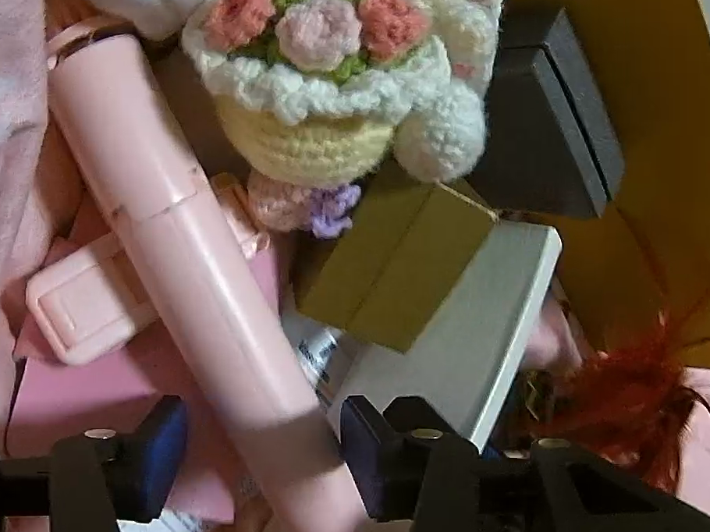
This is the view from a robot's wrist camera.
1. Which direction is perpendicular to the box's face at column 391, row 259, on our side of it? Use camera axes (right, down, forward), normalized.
x=0.25, y=0.53, z=-0.81
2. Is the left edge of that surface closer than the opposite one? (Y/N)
Y
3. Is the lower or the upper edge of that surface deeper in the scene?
lower
